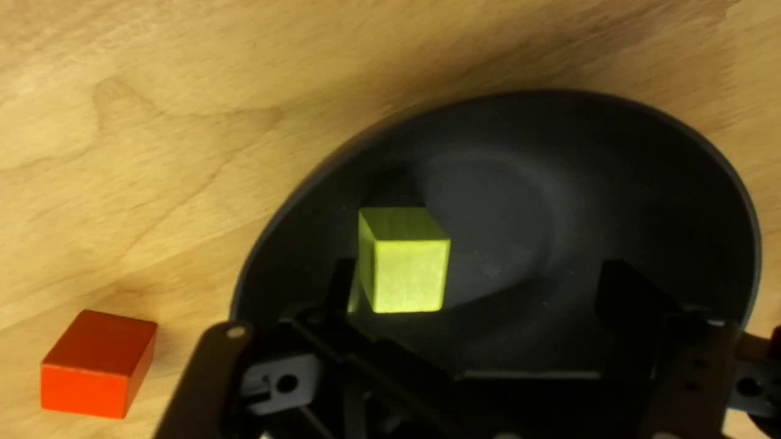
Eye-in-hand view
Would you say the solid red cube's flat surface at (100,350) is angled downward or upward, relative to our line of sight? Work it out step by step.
Normal (right, down, forward): (0.34, -0.83, -0.45)
Result: up

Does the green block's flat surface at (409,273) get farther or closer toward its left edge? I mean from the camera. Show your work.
Normal (right, down, forward): (0.12, 0.48, -0.87)
Result: closer

